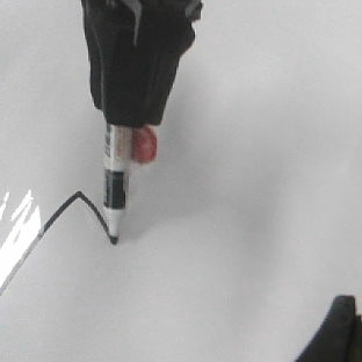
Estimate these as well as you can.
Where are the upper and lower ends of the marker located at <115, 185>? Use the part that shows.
<118, 125> and <112, 244>
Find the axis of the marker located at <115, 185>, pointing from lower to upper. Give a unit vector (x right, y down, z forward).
(0.11, -0.81, -0.58)
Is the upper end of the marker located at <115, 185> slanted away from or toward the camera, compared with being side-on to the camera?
toward the camera
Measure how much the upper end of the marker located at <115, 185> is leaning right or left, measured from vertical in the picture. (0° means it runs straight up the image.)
3 degrees right
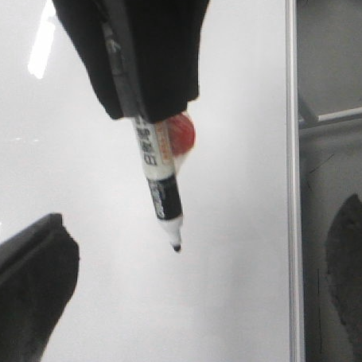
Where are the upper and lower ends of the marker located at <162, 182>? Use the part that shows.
<148, 114> and <177, 252>
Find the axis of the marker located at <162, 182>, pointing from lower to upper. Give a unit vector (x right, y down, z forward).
(-0.14, -0.77, -0.62)
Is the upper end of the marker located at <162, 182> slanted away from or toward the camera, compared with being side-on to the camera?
toward the camera
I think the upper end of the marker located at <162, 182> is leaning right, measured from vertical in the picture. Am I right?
no
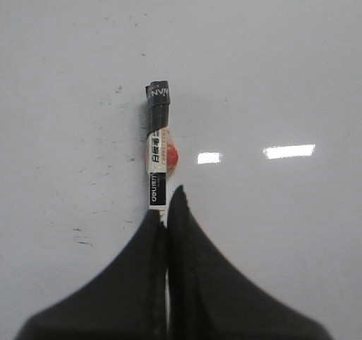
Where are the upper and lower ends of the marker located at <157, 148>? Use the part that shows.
<158, 80> and <157, 216>
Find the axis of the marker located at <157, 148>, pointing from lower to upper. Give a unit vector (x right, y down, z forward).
(0.00, -1.00, 0.10)
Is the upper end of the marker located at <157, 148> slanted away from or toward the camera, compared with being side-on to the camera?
away from the camera
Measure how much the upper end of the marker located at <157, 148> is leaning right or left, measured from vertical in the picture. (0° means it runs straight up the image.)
0 degrees
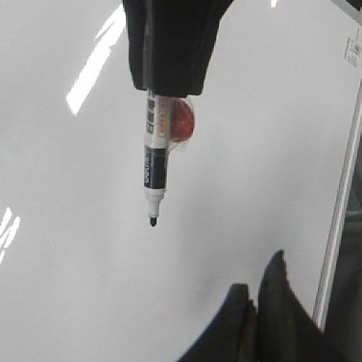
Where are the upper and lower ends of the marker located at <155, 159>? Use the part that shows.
<159, 91> and <152, 226>
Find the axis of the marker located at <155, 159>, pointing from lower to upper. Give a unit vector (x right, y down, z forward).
(0.07, -0.89, -0.45)
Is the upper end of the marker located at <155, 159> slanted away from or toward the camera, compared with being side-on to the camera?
toward the camera
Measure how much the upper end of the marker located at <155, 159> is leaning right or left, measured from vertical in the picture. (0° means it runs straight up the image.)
3 degrees right
